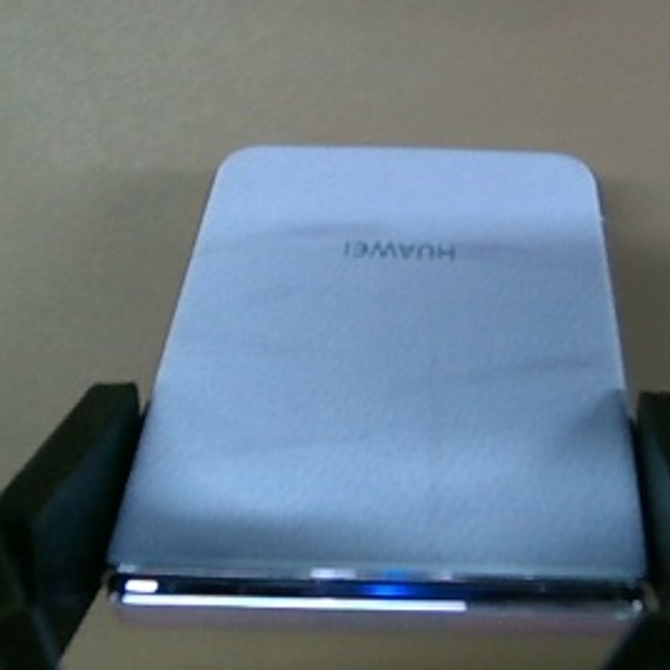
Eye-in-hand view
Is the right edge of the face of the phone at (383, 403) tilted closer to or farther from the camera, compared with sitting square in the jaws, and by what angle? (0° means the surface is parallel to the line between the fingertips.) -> 2° farther from the camera
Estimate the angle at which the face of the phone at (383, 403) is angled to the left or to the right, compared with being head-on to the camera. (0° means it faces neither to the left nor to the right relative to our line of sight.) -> 2° to the left
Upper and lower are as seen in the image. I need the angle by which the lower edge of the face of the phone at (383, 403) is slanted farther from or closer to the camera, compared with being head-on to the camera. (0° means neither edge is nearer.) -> 33° closer to the camera
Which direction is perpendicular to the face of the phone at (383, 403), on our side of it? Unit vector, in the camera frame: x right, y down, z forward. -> x=-0.06, y=-0.60, z=-0.80
